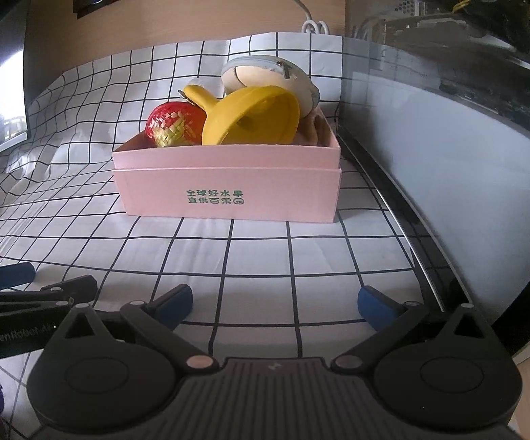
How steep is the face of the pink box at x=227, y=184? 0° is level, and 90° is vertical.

89 degrees

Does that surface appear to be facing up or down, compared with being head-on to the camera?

down

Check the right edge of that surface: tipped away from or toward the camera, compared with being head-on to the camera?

toward

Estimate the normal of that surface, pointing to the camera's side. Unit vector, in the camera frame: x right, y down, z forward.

[-0.10, 0.59, -0.80]

